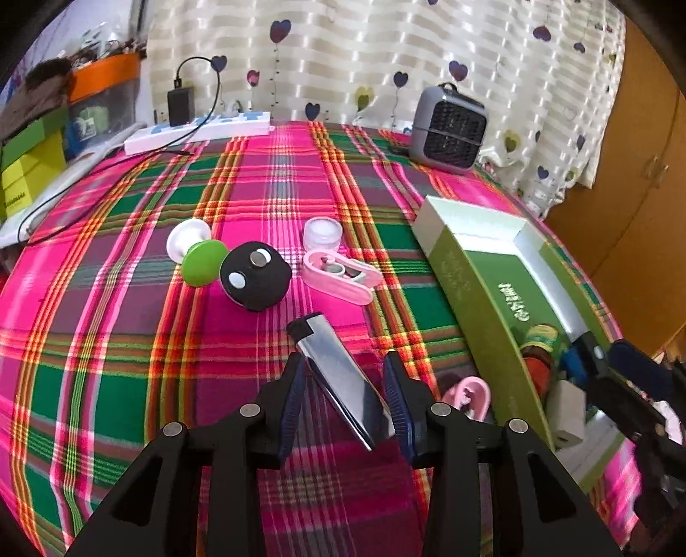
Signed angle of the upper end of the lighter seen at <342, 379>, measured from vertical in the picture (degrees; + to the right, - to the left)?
-34
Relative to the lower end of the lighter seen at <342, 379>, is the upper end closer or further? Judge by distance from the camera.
Further
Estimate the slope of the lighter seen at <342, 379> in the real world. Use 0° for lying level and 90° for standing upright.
2°
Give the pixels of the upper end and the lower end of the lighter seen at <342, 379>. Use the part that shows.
<301, 315> and <385, 441>
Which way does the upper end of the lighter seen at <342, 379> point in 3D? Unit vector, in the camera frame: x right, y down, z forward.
x=-0.54, y=-0.70, z=0.47
